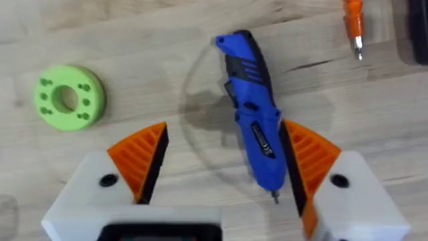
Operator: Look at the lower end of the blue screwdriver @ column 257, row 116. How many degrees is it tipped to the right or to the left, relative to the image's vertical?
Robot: Right by 12 deg.
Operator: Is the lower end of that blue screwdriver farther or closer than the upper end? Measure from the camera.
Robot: Farther.
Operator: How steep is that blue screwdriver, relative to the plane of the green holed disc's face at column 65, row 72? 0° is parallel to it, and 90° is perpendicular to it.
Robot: 3 deg.
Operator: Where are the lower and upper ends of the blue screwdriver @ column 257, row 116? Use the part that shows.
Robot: column 275, row 204 and column 239, row 30
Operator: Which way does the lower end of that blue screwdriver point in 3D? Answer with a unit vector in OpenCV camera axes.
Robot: x=0.22, y=0.97, z=0.13
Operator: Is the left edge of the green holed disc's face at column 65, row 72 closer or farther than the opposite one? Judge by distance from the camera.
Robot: Farther.
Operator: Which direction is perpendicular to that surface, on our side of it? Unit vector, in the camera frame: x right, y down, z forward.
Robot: x=-0.08, y=0.20, z=-0.98
